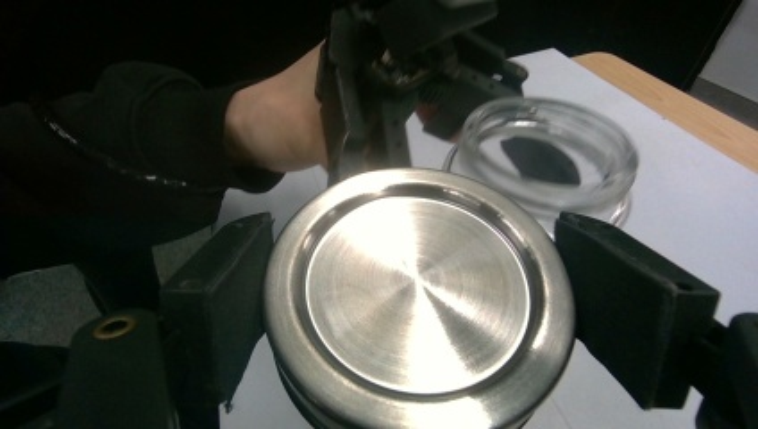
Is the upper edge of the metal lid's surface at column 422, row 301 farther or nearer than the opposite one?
farther

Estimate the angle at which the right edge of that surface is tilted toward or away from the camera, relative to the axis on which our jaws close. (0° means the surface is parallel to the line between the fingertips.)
0 degrees

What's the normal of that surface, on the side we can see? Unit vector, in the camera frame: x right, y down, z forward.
x=0.00, y=-0.54, z=-0.84

